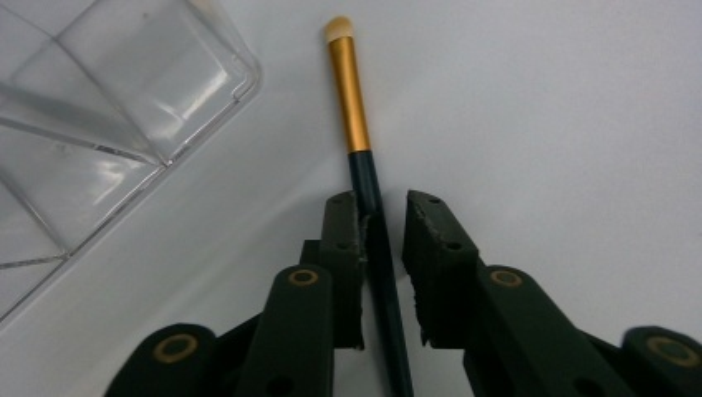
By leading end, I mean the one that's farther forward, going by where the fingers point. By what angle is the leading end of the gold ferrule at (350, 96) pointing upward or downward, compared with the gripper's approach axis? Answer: up by 69°
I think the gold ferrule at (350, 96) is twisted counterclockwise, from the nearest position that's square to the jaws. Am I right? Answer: yes
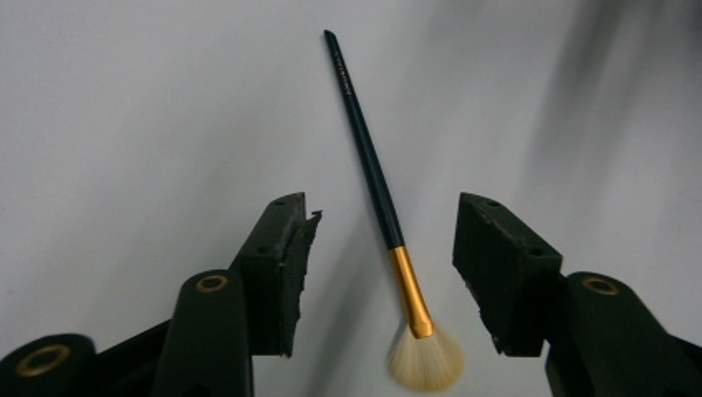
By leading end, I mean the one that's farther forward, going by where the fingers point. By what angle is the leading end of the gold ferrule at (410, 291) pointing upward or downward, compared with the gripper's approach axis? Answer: up by 59°
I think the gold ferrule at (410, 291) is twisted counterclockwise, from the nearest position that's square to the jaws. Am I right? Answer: yes
